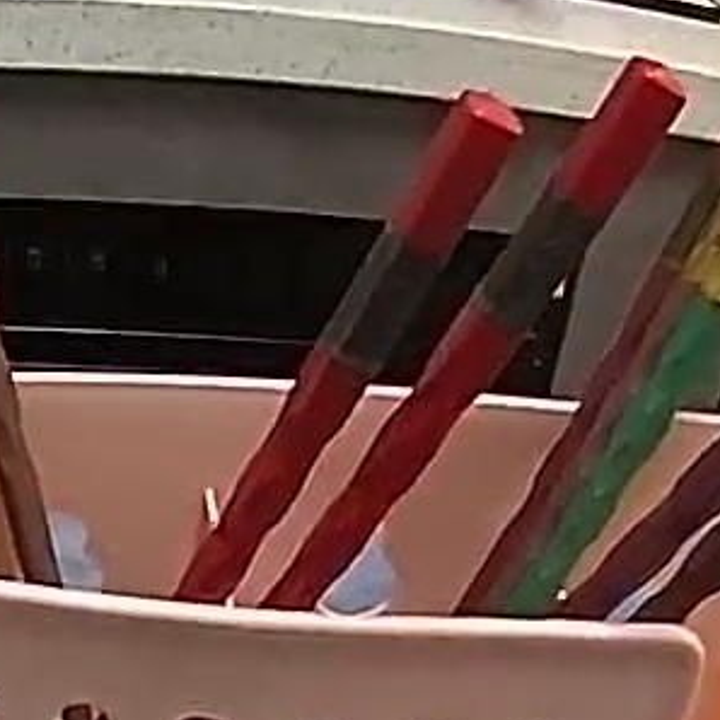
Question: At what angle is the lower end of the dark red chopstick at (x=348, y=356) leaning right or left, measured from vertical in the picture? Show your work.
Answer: Ends: lower (x=189, y=608); upper (x=501, y=102)
Result: 32 degrees left

